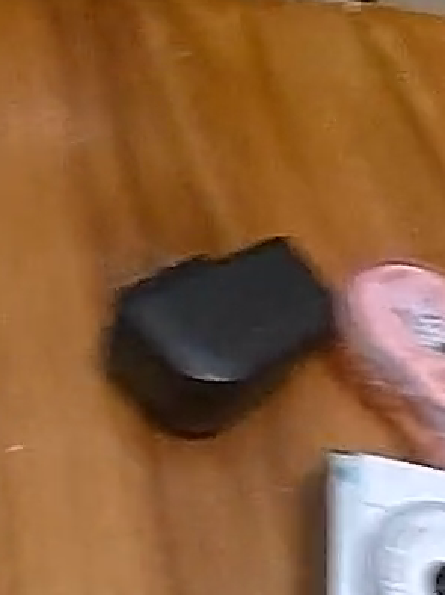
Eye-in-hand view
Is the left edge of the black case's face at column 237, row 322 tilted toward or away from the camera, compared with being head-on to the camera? toward the camera
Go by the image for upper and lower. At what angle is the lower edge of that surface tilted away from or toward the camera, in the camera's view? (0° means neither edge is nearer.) 35° toward the camera
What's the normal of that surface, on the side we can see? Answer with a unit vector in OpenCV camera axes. (0.26, -0.58, -0.77)
